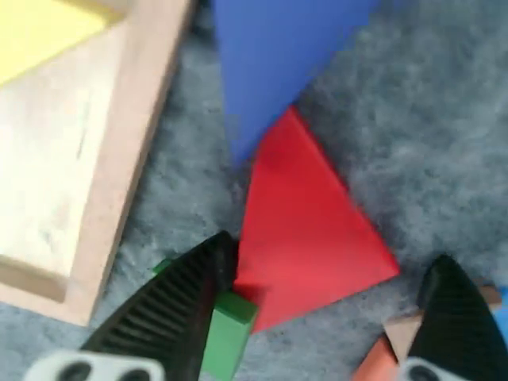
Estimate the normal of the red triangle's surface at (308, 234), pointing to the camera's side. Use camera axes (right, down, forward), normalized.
[-0.11, 0.55, -0.82]
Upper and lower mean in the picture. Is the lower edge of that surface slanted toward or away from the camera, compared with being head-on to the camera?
Away from the camera.
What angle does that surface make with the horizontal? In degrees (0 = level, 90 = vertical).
3°.
